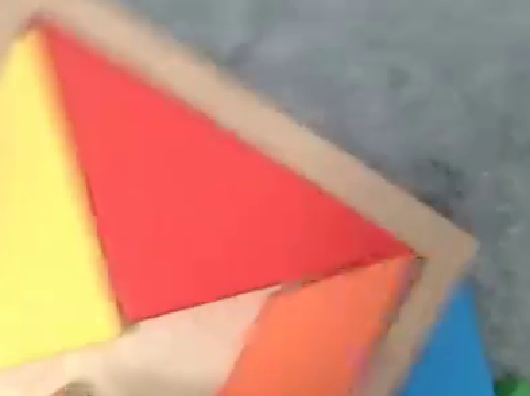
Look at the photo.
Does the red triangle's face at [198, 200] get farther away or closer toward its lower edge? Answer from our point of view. closer
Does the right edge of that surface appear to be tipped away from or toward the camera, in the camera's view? away from the camera
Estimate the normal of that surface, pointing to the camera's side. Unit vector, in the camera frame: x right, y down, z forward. [0.30, -0.17, -0.94]
